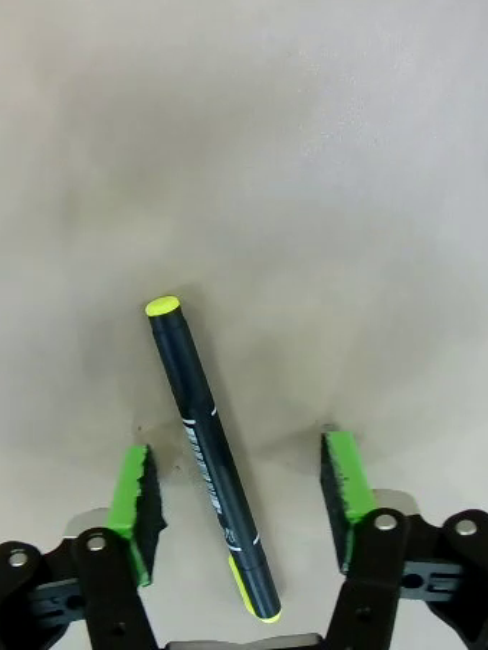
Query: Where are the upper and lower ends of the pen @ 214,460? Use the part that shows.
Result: 159,298 and 272,622
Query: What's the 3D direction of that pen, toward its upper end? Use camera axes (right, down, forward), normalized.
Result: x=-0.26, y=-0.90, z=-0.34
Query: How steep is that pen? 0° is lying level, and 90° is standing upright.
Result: 1 degree
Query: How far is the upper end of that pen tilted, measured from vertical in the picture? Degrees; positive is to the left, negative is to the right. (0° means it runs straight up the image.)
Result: 19
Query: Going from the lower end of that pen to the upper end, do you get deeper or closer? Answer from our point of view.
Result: closer
